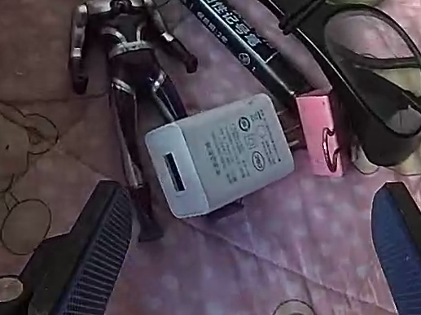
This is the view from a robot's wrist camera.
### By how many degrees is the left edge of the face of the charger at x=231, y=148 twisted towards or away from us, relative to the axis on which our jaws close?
towards by 39 degrees

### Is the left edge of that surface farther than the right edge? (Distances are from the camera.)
no

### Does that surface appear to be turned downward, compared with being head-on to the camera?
no

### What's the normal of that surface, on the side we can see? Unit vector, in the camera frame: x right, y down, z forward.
(0.58, -0.17, -0.80)

